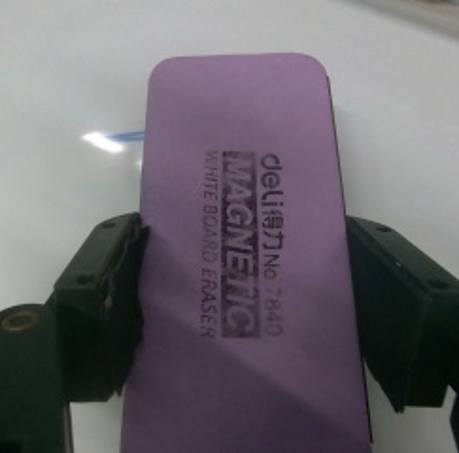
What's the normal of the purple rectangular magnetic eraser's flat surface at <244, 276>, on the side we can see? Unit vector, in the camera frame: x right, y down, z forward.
x=0.00, y=-0.27, z=-0.96

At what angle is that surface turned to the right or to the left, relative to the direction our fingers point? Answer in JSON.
{"direction": "left", "degrees": 5}

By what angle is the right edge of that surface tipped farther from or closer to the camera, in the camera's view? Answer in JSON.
{"direction": "farther", "degrees": 2}

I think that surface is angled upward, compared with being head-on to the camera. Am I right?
Yes

